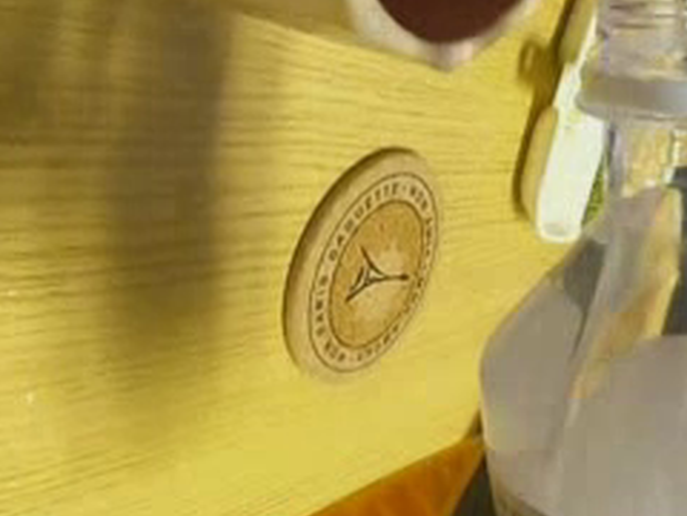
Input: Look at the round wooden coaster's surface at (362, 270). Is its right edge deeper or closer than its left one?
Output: Deeper.
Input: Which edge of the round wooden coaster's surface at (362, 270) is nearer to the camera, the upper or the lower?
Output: Upper.
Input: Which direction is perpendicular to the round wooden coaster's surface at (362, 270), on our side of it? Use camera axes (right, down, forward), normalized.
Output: (0.82, 0.25, -0.52)
